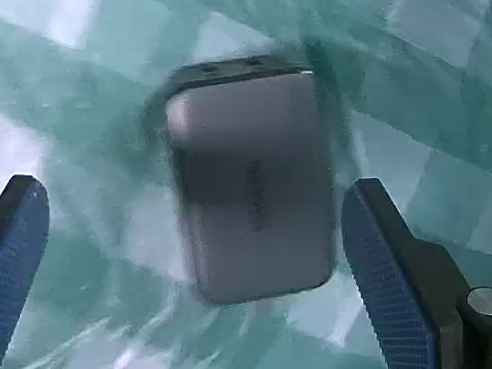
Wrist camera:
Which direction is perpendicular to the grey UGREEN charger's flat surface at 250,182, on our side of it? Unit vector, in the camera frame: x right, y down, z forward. (0.15, 0.31, -0.94)
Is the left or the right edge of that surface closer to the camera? the left edge
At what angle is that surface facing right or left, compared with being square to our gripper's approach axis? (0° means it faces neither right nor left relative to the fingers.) 4 deg right
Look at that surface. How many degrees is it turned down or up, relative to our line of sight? 18 deg down
